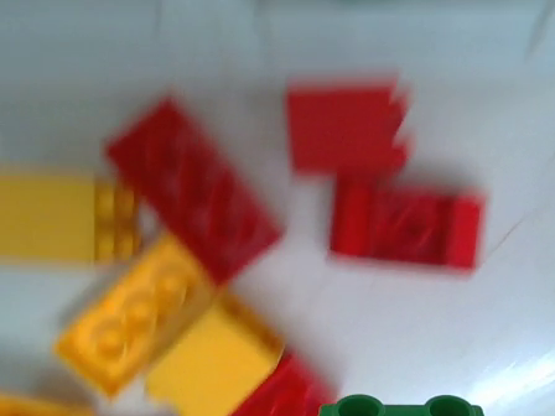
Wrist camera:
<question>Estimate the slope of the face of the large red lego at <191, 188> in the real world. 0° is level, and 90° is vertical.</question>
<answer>4 degrees.</answer>
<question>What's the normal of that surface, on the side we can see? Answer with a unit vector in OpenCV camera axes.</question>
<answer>[-0.05, -0.02, -1.00]</answer>
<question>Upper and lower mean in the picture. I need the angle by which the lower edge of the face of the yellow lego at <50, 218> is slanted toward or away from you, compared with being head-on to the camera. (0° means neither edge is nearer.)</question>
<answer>3 degrees away from me.</answer>
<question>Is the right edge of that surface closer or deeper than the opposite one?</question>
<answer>Closer.</answer>
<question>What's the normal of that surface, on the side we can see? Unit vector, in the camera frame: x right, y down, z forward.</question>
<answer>[-0.11, 0.01, -0.99]</answer>
